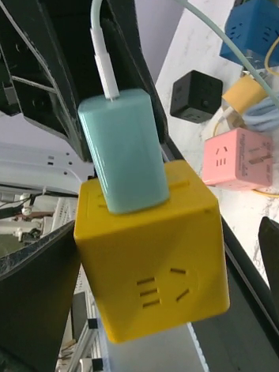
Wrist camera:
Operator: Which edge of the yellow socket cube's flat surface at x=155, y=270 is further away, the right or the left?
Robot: The right edge
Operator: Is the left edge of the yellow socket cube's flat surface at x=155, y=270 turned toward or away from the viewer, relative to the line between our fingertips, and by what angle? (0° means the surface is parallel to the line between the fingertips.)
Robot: 11 degrees toward the viewer
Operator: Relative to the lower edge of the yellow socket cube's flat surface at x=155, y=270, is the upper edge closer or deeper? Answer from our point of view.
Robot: Closer
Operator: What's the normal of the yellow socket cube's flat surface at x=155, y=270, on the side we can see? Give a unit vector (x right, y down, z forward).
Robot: [0.09, 0.35, -0.93]
